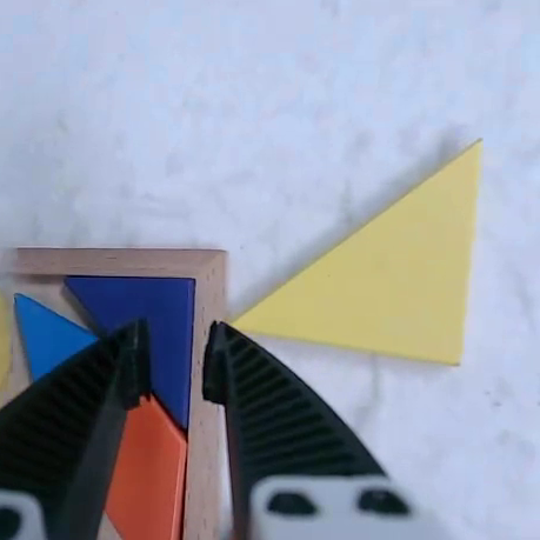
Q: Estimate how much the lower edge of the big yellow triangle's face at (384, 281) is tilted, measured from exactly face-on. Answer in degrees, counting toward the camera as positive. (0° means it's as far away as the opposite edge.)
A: 6
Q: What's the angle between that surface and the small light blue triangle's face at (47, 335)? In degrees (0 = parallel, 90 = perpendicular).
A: 2 deg
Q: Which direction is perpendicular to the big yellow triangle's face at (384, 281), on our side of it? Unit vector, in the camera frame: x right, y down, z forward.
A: [-0.02, -0.13, -0.99]
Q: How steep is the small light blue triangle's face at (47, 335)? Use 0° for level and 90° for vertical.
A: 4 deg
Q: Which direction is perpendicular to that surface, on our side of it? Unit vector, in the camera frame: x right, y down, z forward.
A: [-0.01, -0.16, -0.99]
